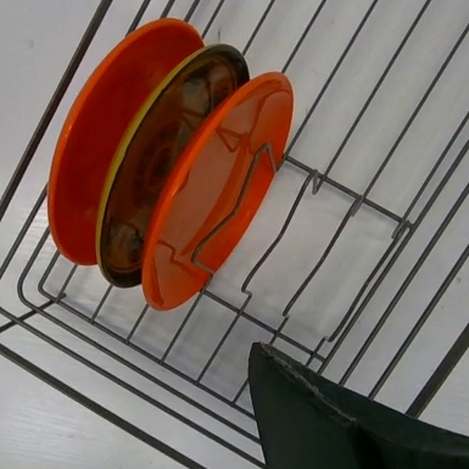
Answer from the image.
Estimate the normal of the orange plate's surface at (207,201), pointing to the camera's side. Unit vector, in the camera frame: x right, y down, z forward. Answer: [0.86, 0.44, -0.28]
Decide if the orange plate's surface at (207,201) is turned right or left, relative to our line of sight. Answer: Right
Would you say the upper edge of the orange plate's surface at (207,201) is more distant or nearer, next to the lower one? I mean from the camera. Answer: Nearer
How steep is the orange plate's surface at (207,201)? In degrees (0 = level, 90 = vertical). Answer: 70 degrees
